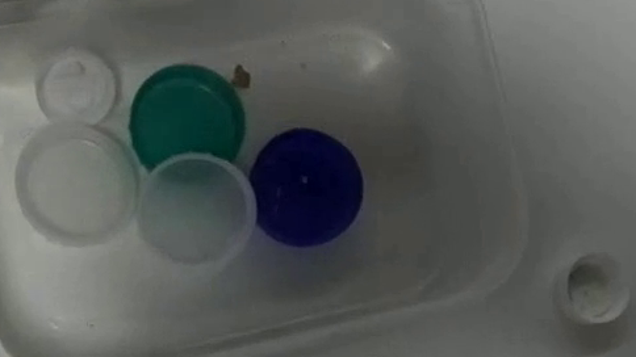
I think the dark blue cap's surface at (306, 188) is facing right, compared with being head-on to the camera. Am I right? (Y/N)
Y

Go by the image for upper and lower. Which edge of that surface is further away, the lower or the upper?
the upper edge

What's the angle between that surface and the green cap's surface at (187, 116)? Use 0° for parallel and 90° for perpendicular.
2 degrees

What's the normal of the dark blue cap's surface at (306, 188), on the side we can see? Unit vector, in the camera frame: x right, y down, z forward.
[0.32, -0.21, -0.92]

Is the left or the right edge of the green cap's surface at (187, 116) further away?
the right edge

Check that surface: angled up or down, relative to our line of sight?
up

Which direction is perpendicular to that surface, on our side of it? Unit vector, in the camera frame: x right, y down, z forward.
[0.36, -0.22, -0.91]

